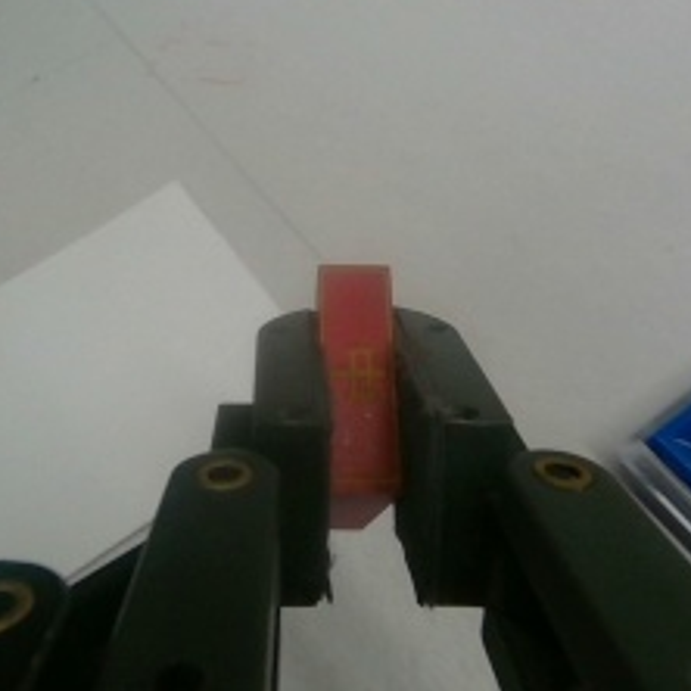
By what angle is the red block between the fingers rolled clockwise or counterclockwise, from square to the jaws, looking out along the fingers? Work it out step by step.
Ends: upper (357, 264); lower (367, 527)
Axis, lower to upper (right, down, forward): [-0.03, -0.91, 0.41]
Fingers: [-0.08, -0.33, 0.94]
Result: 0°
